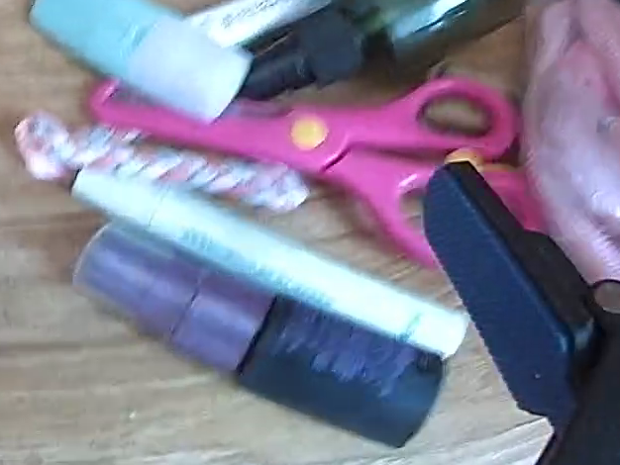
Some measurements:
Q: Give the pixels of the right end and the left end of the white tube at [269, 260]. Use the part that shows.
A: [464, 336] and [79, 168]
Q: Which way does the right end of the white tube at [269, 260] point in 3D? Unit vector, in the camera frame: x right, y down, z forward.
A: [0.90, 0.41, 0.13]
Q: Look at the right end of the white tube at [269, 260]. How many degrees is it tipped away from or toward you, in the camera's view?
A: away from me by 6 degrees
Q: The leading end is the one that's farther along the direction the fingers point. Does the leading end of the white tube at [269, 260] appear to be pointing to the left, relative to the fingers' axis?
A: yes
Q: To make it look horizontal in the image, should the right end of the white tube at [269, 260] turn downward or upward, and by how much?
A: turn it upward by 24 degrees
